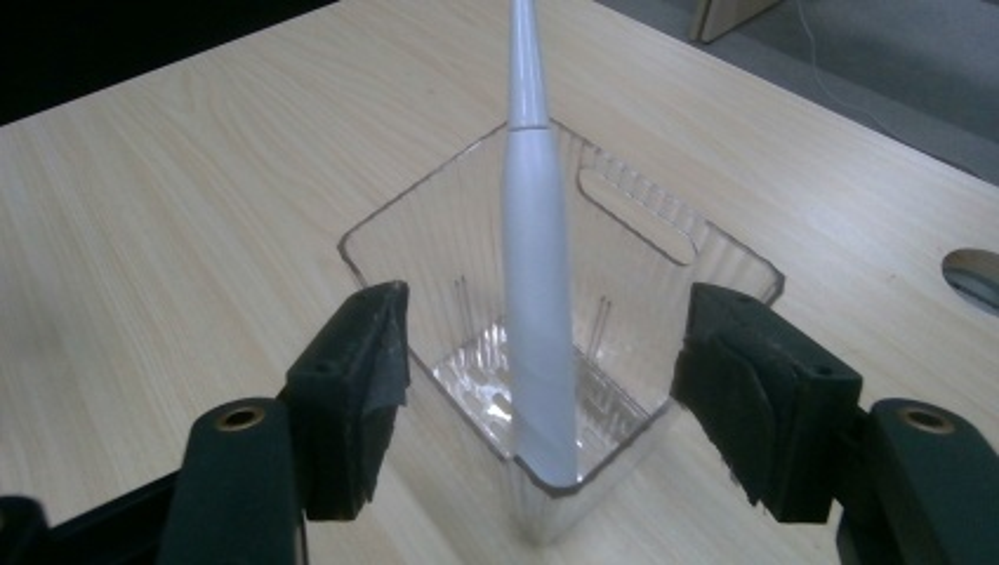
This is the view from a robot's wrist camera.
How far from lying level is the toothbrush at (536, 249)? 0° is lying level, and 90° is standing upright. 41 degrees
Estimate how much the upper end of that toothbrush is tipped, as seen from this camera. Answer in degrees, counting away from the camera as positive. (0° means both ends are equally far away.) -1
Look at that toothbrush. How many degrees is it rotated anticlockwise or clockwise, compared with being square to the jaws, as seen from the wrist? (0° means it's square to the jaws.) Anticlockwise by 3 degrees
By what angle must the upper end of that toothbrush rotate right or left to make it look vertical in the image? Turn it right by 2 degrees
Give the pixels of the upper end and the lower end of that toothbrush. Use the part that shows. (525, 0) and (545, 486)
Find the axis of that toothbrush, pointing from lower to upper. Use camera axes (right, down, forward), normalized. [-0.04, -1.00, -0.08]
